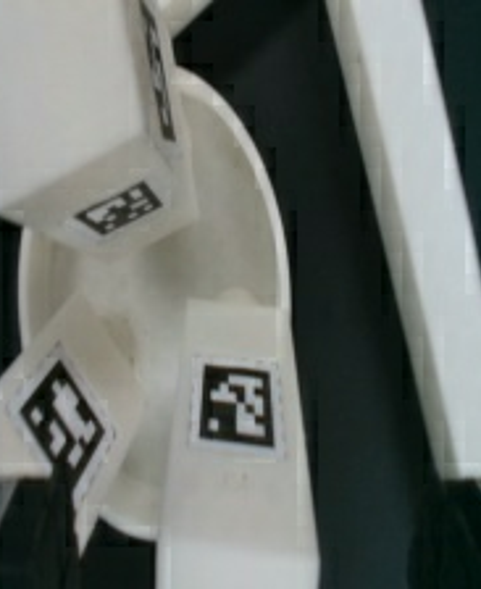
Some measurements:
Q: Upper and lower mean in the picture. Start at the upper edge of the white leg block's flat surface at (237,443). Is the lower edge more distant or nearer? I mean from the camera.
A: Nearer
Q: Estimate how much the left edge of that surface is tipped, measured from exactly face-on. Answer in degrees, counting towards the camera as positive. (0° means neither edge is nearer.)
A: 6
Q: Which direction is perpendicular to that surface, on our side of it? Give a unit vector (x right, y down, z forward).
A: [0.06, -0.88, -0.46]
